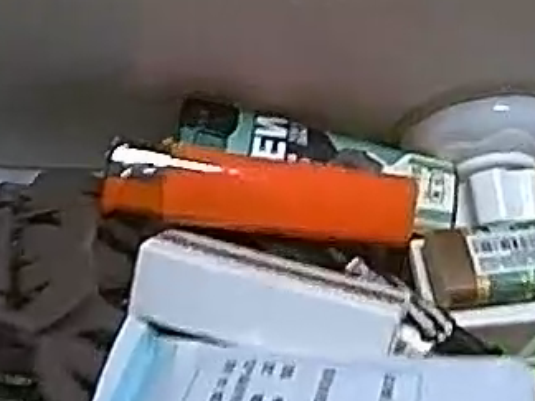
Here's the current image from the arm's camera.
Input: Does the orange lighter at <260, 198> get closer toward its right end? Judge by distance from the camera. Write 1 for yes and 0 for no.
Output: 0
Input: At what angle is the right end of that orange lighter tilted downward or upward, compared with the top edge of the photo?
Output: Down by 7°.
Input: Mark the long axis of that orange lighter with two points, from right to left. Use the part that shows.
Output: <420, 217> and <100, 176>
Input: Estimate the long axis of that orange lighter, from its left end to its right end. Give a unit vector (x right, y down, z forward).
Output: [0.97, 0.12, 0.22]
